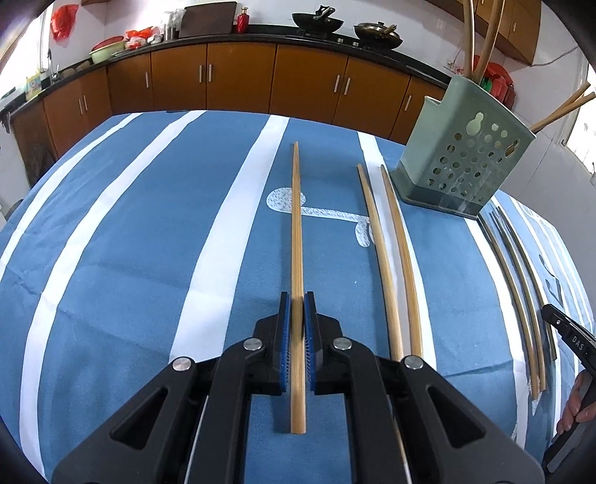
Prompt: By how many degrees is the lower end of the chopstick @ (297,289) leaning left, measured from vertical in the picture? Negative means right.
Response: 0

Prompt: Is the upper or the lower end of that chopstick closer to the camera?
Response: Lower

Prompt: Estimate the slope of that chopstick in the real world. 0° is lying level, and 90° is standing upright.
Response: 0°

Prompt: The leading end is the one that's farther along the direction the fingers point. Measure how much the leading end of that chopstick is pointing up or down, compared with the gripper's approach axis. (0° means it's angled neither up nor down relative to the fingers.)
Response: 36° up

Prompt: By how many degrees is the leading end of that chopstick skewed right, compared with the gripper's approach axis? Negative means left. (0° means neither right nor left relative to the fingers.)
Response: 0

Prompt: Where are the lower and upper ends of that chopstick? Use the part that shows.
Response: (298,434) and (296,142)

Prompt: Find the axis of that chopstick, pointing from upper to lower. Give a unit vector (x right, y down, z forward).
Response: x=0.01, y=0.78, z=-0.62

